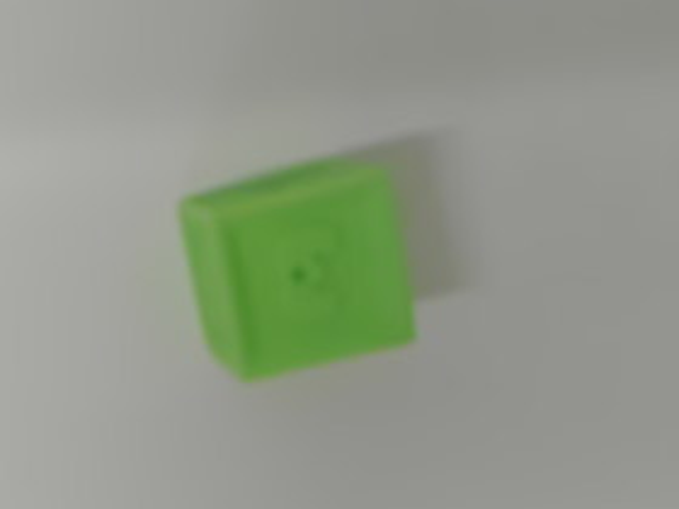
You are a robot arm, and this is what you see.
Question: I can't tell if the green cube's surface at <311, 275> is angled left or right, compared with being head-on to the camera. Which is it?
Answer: Right

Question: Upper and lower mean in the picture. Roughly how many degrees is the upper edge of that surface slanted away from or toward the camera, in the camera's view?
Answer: Toward the camera by 5°

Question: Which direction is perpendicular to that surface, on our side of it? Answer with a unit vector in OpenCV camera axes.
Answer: [0.28, 0.08, -0.96]

